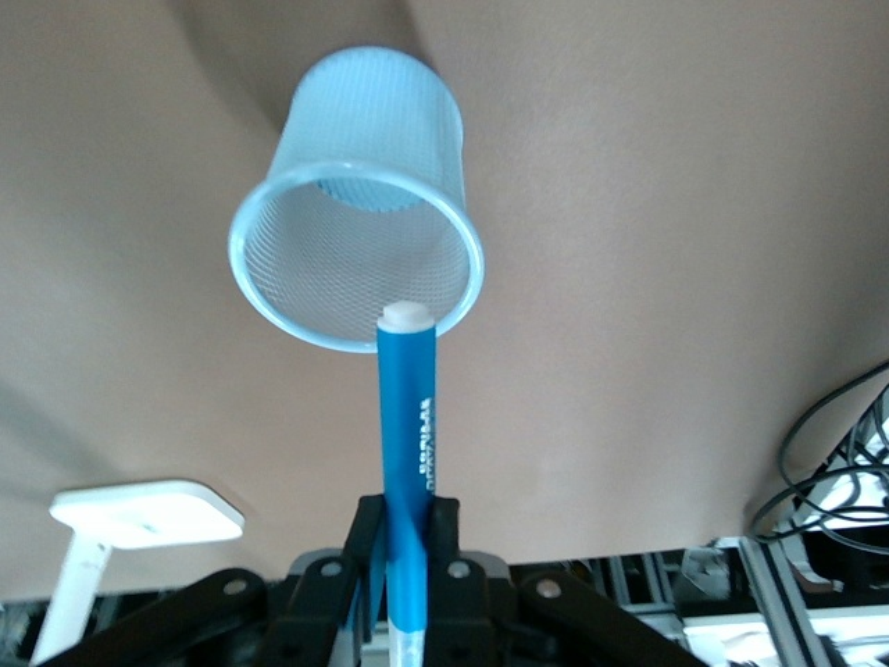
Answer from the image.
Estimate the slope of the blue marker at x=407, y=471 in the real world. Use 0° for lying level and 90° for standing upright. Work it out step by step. Ends: upper x=409, y=302; lower x=406, y=666
Axis, lower to upper (right, down, forward): (0.03, -0.94, -0.34)
Up: (0.02, 0.76, -0.65)
Result: 30°
